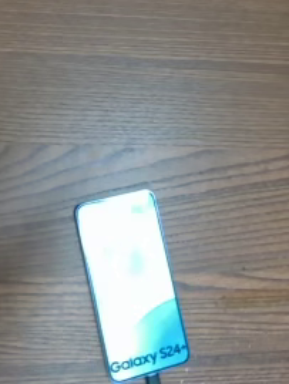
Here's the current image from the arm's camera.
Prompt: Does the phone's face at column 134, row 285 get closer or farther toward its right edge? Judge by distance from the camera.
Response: farther

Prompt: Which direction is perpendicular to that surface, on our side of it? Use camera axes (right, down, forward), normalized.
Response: x=0.25, y=-0.06, z=-0.97

